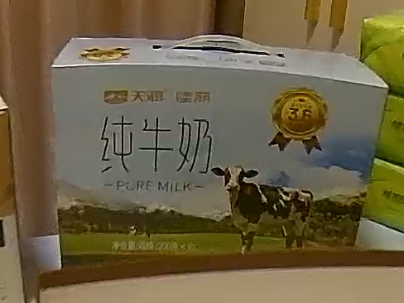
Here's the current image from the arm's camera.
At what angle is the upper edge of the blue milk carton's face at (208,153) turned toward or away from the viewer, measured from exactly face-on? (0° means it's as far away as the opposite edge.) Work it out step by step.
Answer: Normal (right, down, forward): (0.05, 0.33, -0.94)
Result: toward by 19 degrees
